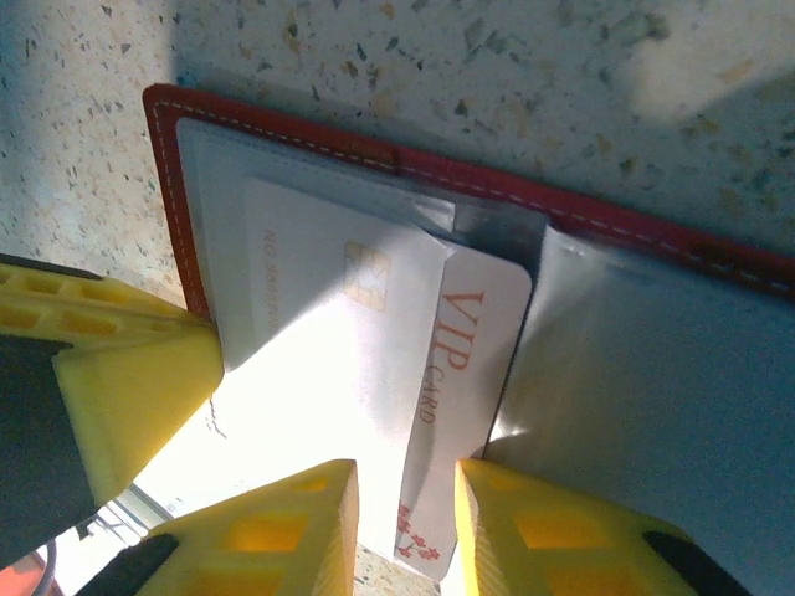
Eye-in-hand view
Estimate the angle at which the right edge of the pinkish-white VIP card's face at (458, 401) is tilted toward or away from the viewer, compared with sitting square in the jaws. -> 29 degrees toward
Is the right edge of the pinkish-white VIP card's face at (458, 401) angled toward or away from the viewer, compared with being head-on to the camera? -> toward
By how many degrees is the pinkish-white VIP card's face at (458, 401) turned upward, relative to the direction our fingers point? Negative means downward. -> -3
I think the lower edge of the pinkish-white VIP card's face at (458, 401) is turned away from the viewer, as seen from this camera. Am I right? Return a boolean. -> true
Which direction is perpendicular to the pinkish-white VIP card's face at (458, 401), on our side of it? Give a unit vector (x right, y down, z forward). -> x=-0.49, y=0.43, z=-0.76
